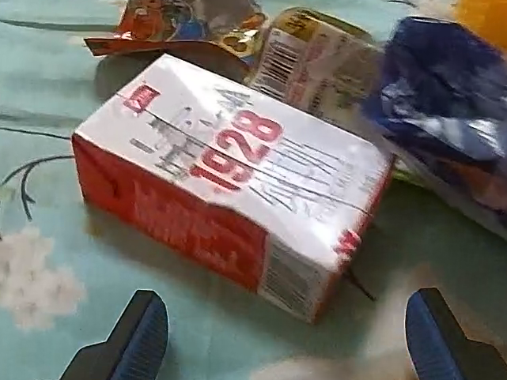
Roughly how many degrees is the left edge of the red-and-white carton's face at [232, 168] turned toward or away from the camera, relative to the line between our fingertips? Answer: toward the camera by 6°
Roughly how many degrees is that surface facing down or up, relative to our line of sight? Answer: up by 41°
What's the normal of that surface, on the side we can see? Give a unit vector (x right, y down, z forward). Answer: x=0.07, y=-0.62, z=-0.78
